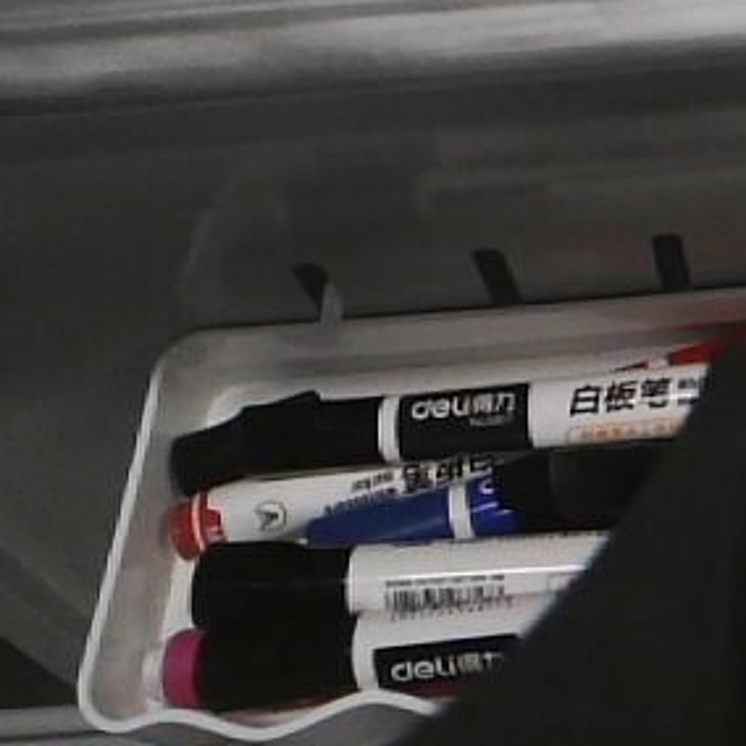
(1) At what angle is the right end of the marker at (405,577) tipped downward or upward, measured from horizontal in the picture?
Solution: 3° up.
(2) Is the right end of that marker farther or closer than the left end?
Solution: Closer.
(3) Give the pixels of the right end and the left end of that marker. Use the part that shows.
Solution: (602,566) and (190,589)
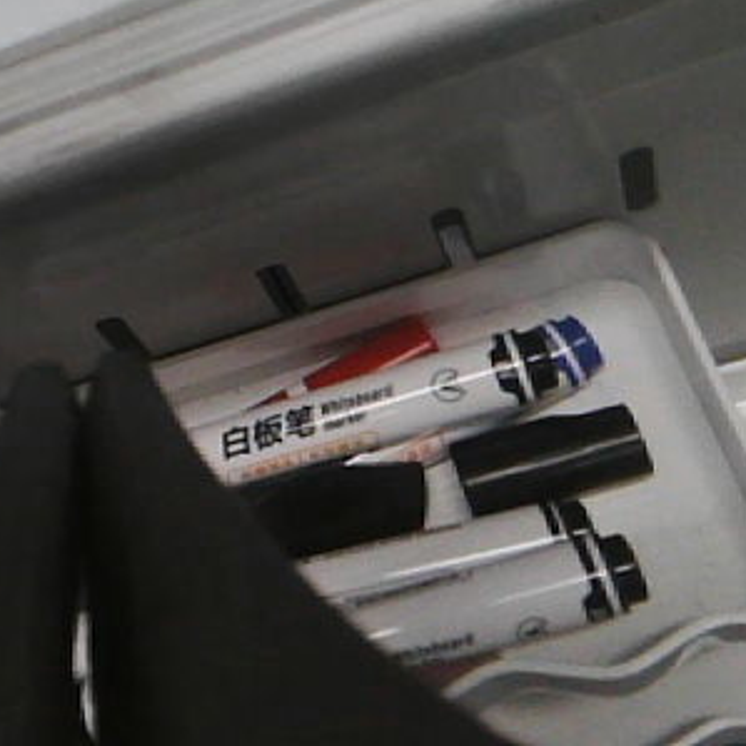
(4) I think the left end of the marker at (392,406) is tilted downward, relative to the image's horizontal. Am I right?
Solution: Yes.
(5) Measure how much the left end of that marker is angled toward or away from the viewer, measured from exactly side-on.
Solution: 0°.
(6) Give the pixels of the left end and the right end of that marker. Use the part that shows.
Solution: (199,463) and (596,346)
